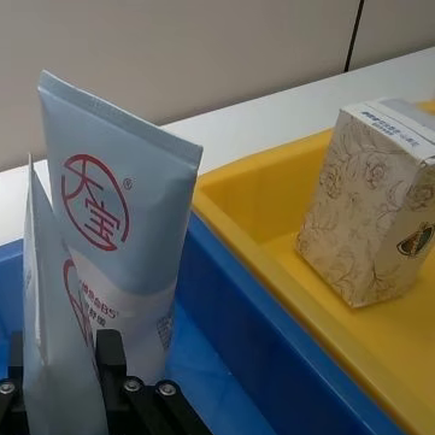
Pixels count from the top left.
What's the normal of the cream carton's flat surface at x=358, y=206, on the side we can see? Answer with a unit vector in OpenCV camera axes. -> (-0.89, 0.18, -0.42)
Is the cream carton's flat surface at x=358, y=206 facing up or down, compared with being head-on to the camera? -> down
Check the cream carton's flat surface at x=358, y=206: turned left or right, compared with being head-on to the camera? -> left
